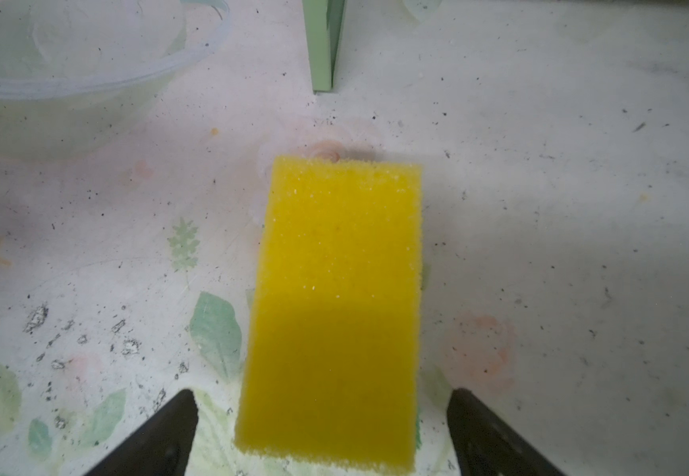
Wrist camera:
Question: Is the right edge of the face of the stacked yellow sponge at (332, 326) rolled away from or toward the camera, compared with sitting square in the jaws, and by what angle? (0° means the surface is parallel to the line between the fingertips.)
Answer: Toward the camera by 4 deg.

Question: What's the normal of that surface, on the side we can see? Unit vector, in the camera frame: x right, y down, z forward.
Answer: (0.03, -0.28, -0.96)

